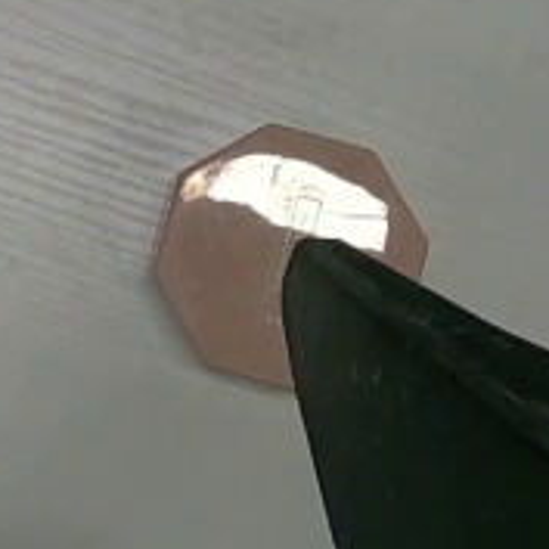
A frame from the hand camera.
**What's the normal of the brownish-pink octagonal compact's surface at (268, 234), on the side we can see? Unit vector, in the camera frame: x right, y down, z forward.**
[0.14, -0.02, -0.99]

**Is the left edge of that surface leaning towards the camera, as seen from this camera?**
yes

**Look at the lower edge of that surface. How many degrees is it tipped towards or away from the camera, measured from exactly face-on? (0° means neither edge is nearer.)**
3 degrees towards the camera

